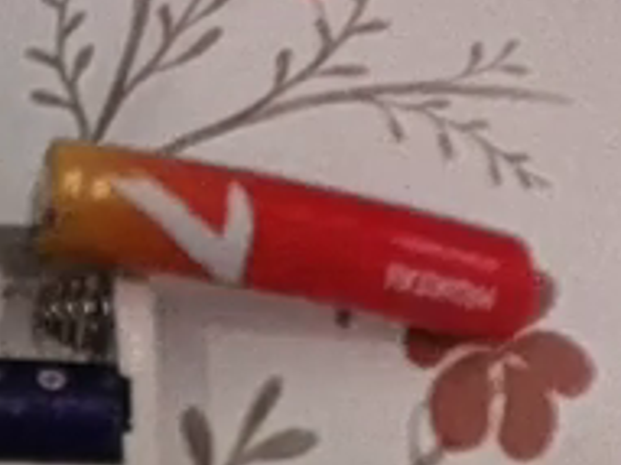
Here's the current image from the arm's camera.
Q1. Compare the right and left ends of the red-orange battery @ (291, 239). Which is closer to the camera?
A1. left

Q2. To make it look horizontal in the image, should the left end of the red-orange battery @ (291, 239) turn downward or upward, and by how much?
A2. turn it 12 degrees down

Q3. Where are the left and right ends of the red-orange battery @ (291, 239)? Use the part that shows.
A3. (40, 197) and (539, 300)

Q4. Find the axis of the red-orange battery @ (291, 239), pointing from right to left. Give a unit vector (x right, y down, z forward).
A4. x=-0.90, y=-0.17, z=-0.40

